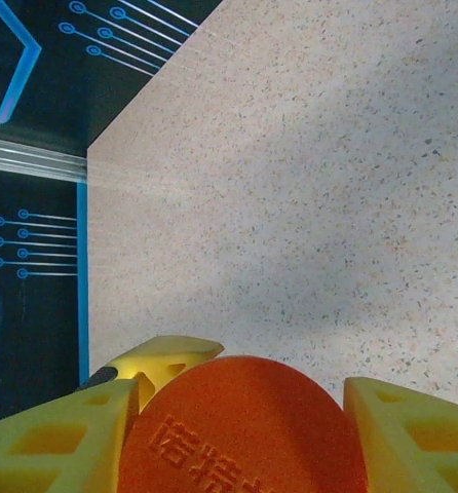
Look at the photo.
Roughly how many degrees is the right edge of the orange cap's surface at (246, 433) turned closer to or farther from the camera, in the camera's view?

0 deg

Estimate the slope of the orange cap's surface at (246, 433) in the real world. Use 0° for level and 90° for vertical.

54 deg

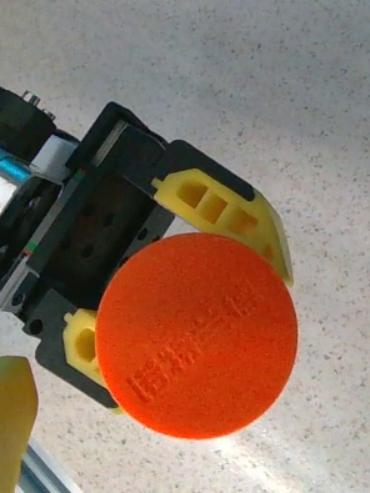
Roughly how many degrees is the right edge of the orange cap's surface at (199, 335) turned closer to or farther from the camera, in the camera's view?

3 deg closer

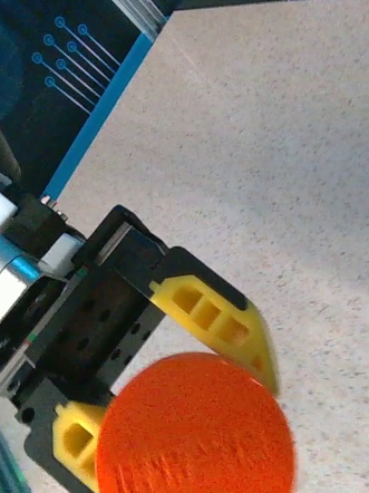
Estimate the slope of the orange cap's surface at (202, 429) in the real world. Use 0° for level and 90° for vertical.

37 deg

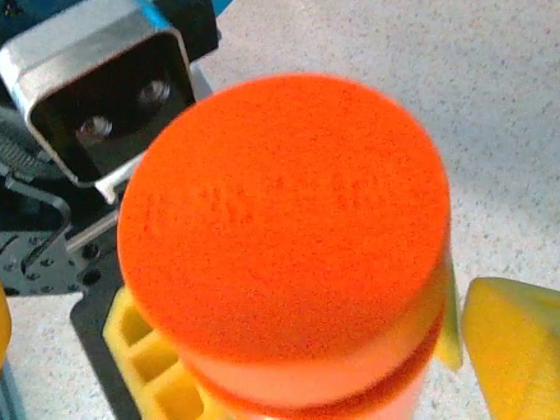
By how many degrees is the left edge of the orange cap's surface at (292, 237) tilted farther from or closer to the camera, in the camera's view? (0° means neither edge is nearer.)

11 deg farther

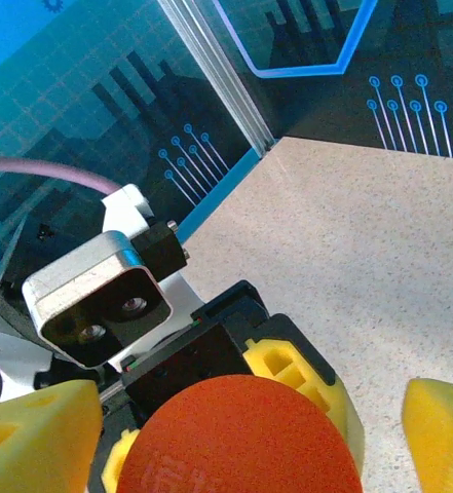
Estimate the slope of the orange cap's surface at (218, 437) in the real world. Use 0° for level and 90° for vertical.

27 deg

